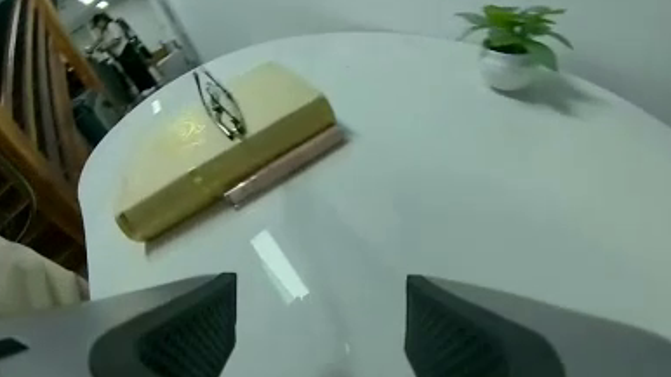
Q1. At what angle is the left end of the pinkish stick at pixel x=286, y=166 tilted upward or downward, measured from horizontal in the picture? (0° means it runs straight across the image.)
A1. 31° down.

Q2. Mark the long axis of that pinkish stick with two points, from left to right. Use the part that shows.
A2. x=227, y=202 and x=344, y=131

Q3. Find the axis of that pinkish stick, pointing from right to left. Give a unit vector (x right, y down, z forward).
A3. x=-0.83, y=0.54, z=-0.17

